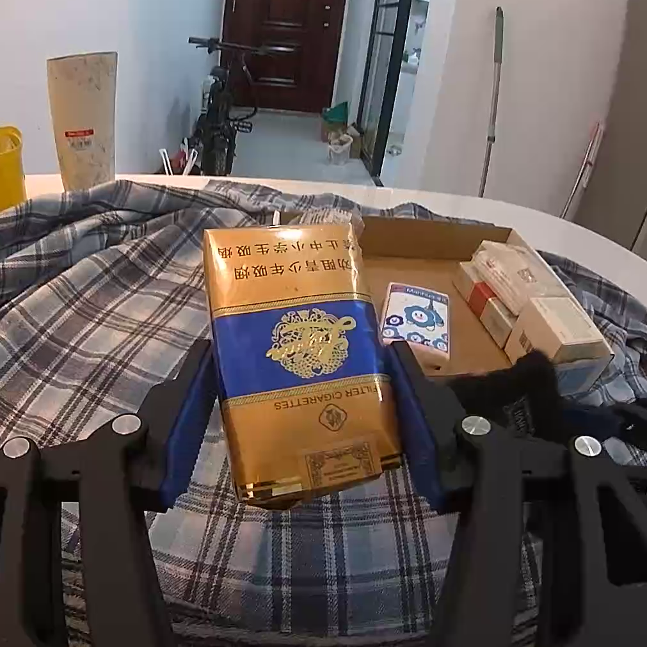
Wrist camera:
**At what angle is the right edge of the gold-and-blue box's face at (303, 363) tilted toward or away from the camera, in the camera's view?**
away from the camera by 6 deg

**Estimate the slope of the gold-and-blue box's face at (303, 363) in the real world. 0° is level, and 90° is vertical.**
27 deg

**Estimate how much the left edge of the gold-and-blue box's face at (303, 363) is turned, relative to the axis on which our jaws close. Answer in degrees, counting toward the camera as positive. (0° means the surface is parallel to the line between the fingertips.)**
5

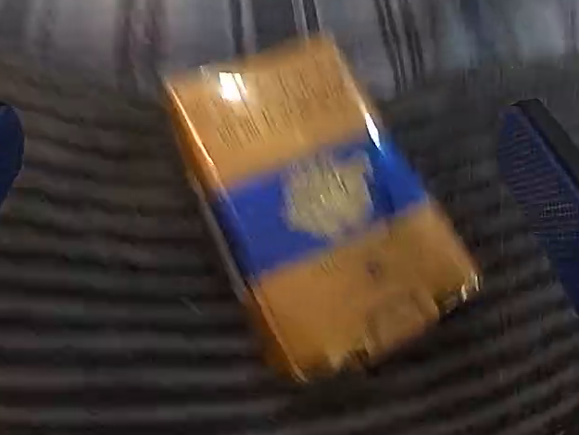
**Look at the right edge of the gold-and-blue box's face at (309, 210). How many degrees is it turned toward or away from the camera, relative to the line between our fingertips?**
away from the camera by 6 deg

